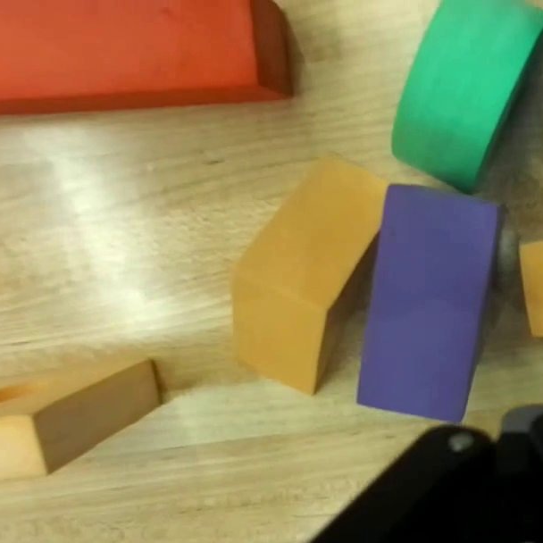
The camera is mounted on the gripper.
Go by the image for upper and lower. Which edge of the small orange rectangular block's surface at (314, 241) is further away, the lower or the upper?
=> upper
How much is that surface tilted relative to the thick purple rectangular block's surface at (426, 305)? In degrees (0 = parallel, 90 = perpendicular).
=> 44°
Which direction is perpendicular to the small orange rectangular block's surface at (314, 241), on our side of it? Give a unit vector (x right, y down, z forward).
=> (-0.02, -0.57, -0.82)
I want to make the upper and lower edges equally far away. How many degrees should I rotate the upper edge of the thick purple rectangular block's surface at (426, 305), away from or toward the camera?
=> turn it 9° away from the camera
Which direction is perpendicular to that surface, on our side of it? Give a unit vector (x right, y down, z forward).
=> (-0.34, 0.10, -0.93)
